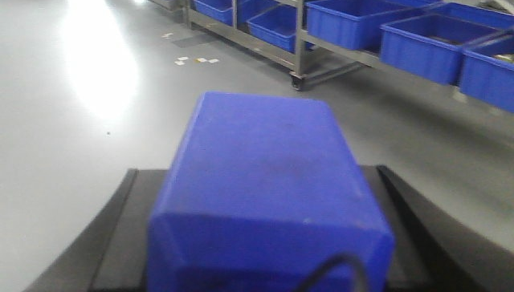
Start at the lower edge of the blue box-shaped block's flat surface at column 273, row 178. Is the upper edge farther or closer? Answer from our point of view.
Farther
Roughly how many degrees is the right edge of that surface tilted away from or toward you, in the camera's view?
4 deg away from me
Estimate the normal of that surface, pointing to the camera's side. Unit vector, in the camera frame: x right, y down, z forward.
x=0.03, y=-0.85, z=-0.53
